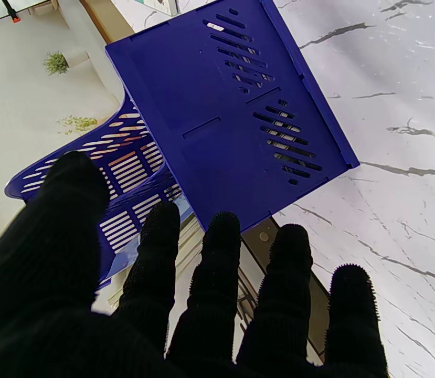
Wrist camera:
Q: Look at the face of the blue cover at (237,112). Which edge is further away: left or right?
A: Right.
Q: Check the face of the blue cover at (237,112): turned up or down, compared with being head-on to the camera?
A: Up.
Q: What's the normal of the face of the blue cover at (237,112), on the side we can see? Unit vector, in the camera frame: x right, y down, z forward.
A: [0.18, -0.11, -0.98]
